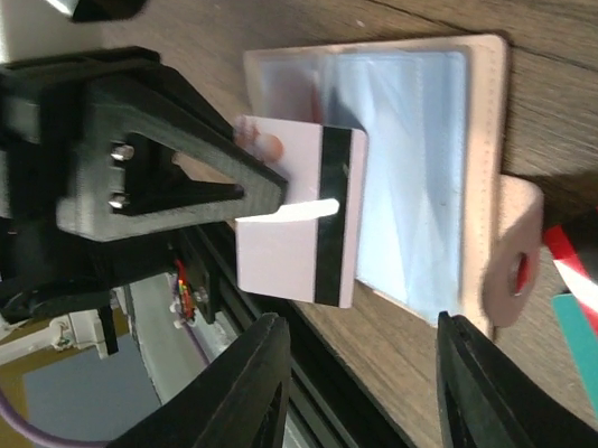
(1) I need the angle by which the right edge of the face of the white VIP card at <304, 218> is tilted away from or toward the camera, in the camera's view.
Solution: 21° toward
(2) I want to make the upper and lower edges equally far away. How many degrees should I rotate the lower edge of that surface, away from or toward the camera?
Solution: Turn it 25° toward the camera
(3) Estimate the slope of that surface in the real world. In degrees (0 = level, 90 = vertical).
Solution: 38°
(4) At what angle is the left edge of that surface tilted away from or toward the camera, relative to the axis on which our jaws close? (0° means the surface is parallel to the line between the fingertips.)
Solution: 12° away
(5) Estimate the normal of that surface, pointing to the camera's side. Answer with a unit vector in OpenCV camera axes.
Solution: x=-0.34, y=0.42, z=-0.84
